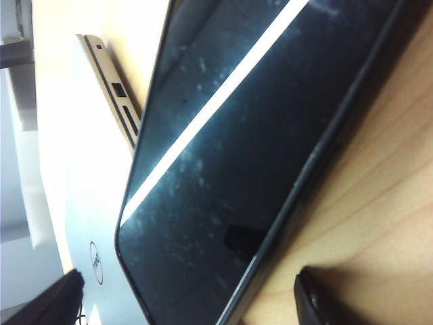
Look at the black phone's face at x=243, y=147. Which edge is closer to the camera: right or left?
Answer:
The right edge
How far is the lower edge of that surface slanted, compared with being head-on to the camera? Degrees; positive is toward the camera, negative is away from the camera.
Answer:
-2
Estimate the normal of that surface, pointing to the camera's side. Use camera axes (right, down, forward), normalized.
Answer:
x=-0.74, y=0.06, z=-0.67
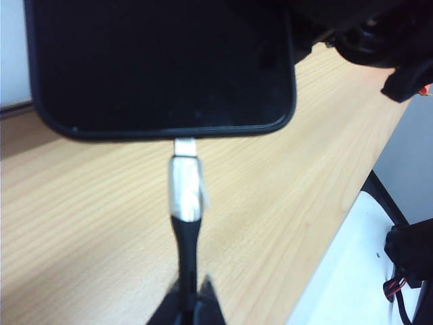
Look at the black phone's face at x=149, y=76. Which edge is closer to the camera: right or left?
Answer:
The left edge
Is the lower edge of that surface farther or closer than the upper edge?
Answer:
Closer
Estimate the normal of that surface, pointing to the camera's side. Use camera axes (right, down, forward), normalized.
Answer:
x=0.37, y=-0.15, z=-0.91
